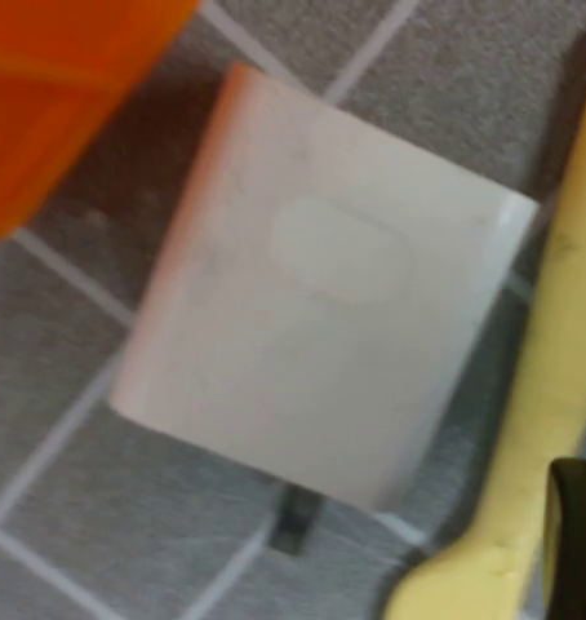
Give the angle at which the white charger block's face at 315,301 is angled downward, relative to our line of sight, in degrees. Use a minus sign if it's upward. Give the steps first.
Normal (right, down, forward): (-0.06, 0.19, -0.98)
Result: 10
